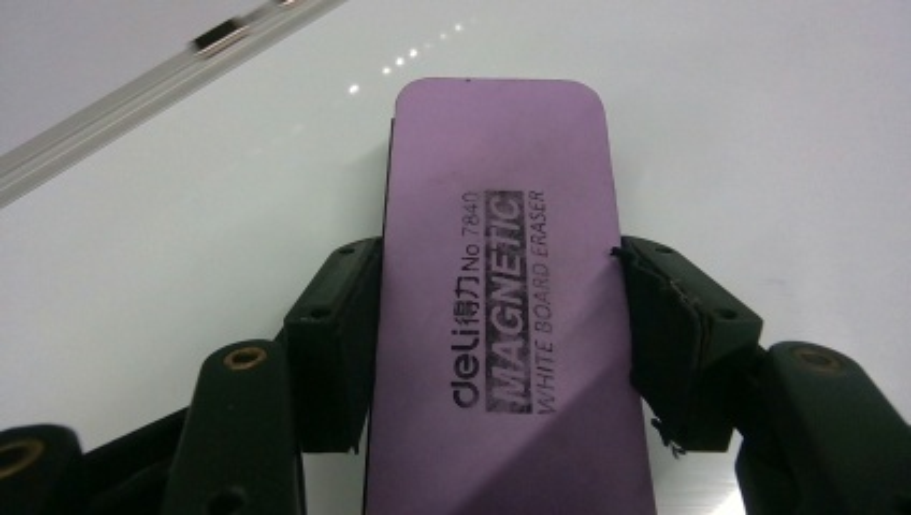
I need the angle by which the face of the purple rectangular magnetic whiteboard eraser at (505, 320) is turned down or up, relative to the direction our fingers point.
Up by 38 deg
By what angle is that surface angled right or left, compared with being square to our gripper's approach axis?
Right by 2 deg
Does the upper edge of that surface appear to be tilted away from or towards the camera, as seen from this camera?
Away from the camera
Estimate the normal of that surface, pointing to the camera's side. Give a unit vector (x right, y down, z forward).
[0.02, -0.36, -0.93]
